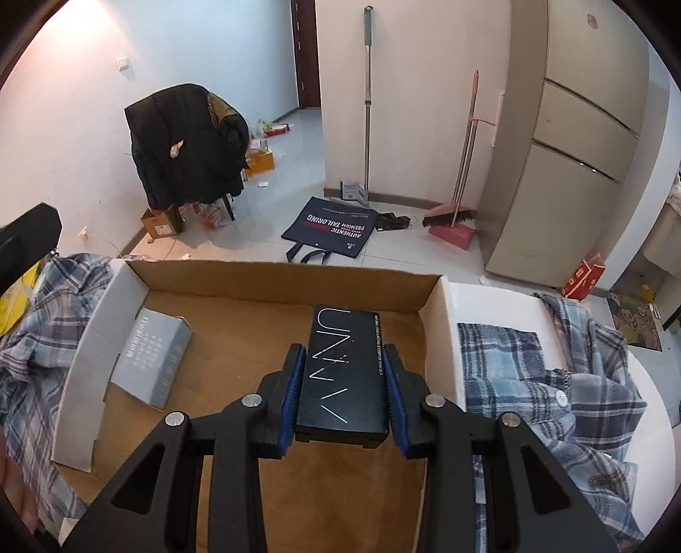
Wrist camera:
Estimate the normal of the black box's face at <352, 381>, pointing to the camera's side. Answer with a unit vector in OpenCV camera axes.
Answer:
x=0.09, y=-0.80, z=-0.59
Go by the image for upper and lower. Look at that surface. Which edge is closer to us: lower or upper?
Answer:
lower
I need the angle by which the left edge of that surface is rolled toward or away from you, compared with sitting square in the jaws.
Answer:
toward by 5°
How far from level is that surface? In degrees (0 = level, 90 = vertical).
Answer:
18°
